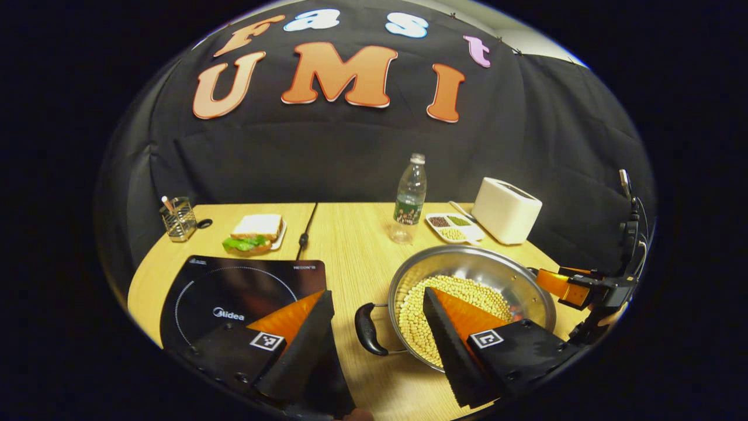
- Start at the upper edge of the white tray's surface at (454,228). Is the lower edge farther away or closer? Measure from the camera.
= closer
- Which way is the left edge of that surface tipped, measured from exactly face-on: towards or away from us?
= towards us
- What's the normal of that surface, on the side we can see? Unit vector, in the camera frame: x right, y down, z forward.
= [0.08, -0.90, -0.42]
